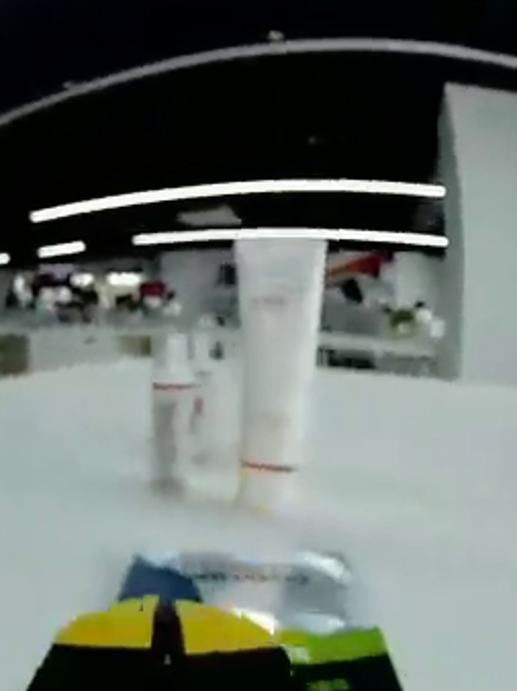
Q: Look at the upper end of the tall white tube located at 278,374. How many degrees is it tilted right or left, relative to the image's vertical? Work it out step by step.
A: Ends: upper 283,238; lower 265,510
Result: Right by 4 deg
